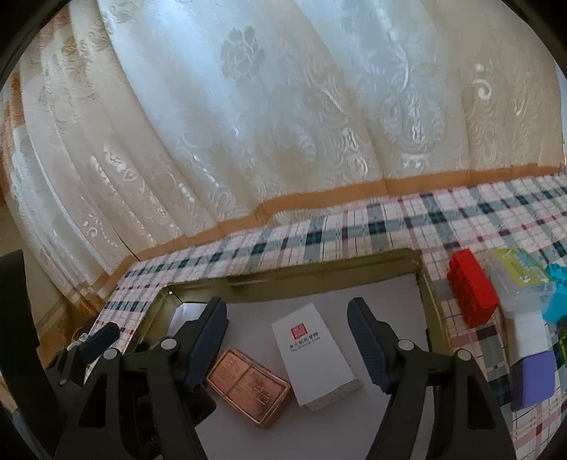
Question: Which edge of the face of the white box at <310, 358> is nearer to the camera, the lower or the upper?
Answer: The lower edge

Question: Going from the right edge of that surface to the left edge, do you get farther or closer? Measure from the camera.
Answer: Farther

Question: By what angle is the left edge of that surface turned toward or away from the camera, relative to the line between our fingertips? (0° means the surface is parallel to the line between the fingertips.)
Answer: 22° away from the camera

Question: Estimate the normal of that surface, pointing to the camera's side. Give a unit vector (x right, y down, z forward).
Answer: [-0.38, -0.77, -0.51]

